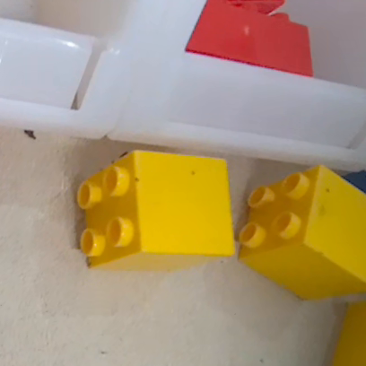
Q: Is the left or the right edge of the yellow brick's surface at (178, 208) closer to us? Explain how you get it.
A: Normal (right, down, forward): [0.59, -0.28, -0.76]
Result: the left edge
